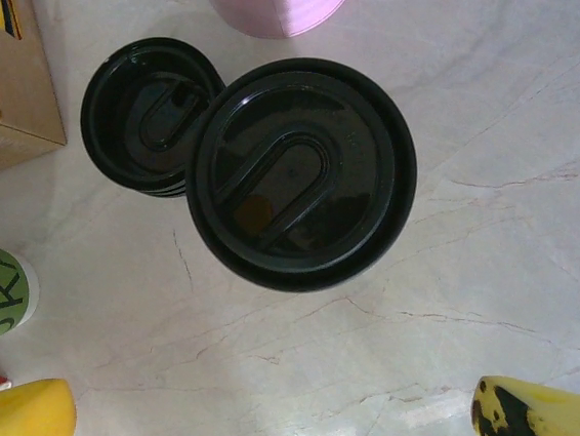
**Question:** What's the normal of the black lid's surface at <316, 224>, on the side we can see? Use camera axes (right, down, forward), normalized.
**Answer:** (-0.13, -0.06, -0.99)

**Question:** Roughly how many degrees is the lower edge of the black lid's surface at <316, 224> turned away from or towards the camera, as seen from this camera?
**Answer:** 3° towards

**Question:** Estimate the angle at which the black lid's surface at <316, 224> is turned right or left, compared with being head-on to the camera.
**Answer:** 4° left

